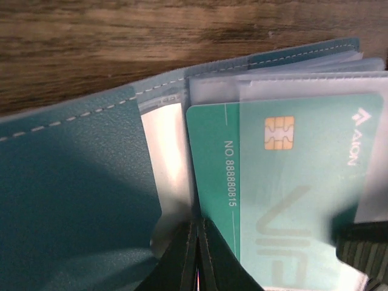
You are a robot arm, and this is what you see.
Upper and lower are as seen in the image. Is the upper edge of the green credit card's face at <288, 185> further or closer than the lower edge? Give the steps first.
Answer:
Normal (right, down, forward): [-0.13, 0.47, -0.87]
Result: Closer.
